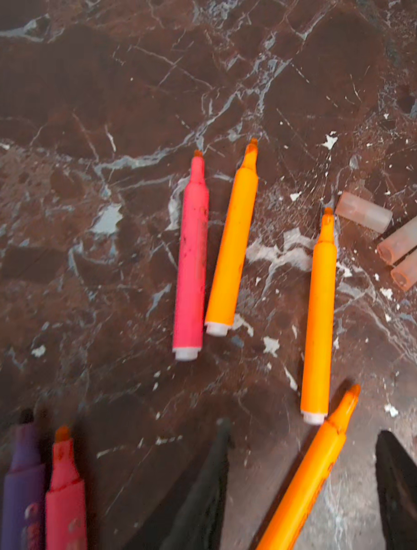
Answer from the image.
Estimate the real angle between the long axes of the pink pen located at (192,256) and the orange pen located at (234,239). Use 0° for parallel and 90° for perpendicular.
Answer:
9 degrees
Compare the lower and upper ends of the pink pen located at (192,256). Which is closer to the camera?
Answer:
lower
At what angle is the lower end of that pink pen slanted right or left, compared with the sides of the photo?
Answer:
3 degrees left
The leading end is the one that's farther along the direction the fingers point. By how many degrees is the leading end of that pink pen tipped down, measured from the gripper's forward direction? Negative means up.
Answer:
-50
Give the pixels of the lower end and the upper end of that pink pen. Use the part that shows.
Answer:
(187,360) and (198,150)
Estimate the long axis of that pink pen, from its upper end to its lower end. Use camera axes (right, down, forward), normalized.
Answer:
(-0.04, 0.97, -0.23)
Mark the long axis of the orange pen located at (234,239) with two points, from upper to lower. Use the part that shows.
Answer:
(252,138) and (217,336)
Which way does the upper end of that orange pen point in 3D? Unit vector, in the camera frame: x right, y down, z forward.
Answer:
(0.19, -0.96, 0.21)
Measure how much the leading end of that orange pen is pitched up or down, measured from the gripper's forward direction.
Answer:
48 degrees up
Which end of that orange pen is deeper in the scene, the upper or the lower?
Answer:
upper
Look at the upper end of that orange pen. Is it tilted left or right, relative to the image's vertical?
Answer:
right
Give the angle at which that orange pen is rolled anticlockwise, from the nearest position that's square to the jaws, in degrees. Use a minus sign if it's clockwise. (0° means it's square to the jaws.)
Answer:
-10
